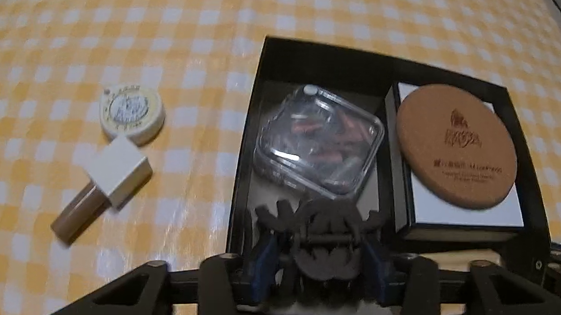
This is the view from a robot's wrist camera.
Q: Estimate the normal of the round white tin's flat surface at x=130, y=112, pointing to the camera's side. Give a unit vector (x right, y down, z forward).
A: (0.14, -0.47, -0.87)
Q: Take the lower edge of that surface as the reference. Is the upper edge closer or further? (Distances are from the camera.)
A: Further
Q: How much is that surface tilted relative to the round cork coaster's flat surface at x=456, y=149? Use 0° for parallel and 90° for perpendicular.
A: 4°
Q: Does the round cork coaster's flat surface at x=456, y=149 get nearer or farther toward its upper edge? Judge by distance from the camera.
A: Farther
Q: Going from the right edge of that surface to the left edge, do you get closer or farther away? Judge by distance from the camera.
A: Closer
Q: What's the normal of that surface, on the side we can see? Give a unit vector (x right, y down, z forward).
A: (0.08, -0.49, -0.87)
